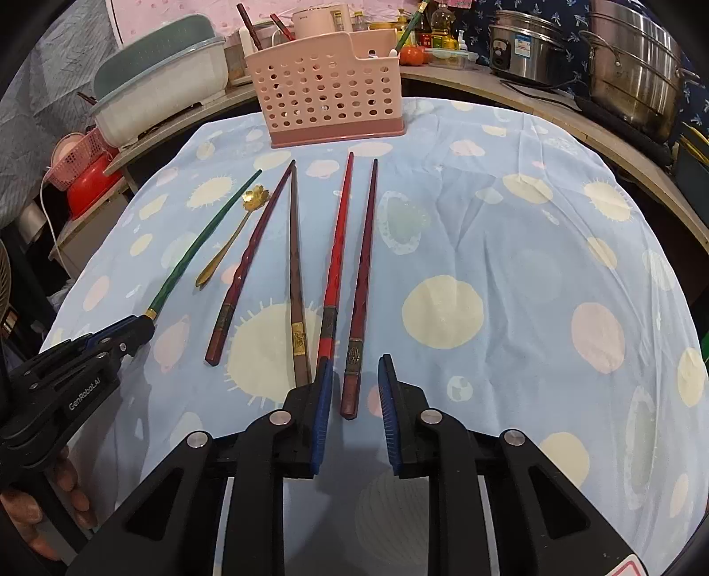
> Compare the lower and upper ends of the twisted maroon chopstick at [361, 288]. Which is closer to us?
lower
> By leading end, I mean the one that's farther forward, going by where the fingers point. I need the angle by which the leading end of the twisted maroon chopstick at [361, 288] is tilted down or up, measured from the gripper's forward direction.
up by 39 degrees
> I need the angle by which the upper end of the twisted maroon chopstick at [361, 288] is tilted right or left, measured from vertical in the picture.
right by 6 degrees
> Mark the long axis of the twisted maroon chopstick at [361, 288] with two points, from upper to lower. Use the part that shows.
[375, 158] and [347, 419]
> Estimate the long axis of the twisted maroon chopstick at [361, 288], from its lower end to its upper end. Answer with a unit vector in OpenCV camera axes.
[0.10, -0.78, 0.61]
